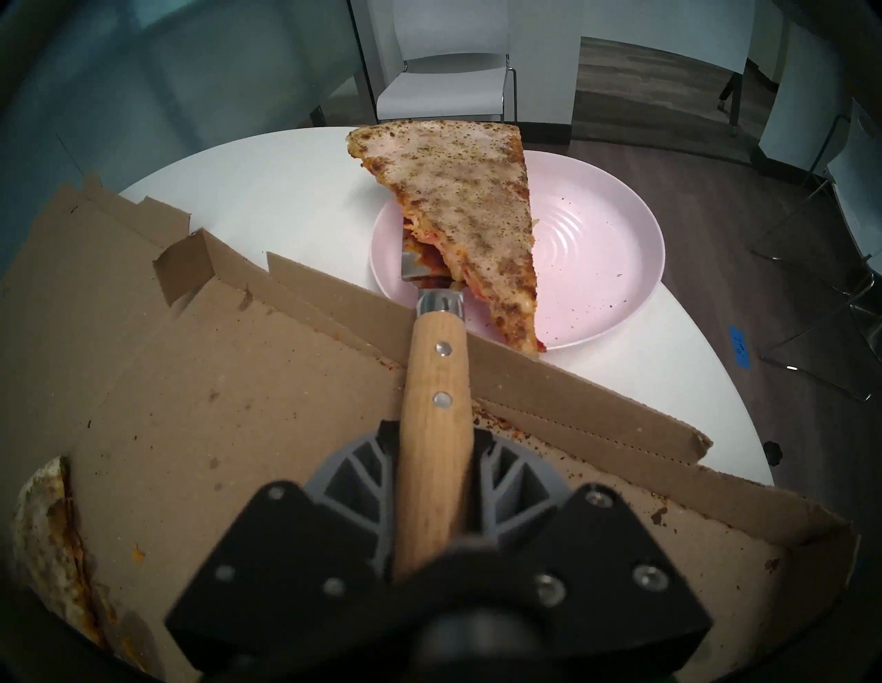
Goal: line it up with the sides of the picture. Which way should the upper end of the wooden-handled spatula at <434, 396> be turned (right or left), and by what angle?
Turn it 1 degree left.
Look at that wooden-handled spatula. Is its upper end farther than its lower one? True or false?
True.
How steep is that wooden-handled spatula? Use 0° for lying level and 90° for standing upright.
11 degrees.
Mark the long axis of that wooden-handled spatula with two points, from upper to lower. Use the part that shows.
<436, 229> and <432, 581>
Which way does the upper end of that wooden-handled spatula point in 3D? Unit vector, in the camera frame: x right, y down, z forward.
(0.00, -0.69, 0.72)
